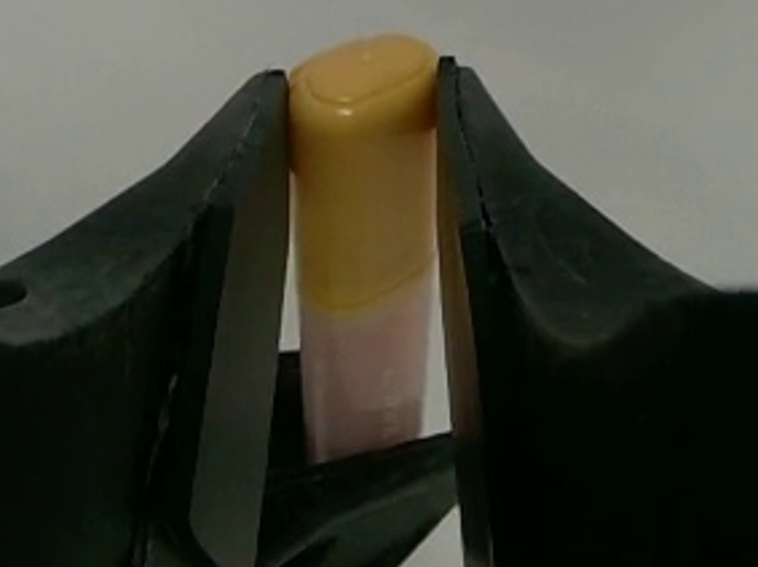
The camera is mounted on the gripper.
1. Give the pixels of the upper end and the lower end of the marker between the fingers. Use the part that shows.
[355, 36] and [372, 460]
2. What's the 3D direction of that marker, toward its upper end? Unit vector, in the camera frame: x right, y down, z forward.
x=-0.02, y=-0.65, z=-0.76
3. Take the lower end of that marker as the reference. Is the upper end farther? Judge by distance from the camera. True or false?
false
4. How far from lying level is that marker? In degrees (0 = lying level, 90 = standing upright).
51°
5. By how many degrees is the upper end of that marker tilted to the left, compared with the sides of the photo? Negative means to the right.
2
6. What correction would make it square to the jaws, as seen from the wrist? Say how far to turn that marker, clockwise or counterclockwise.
0°
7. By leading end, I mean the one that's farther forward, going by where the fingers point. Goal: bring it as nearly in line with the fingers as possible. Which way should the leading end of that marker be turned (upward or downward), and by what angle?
turn it downward by 72°
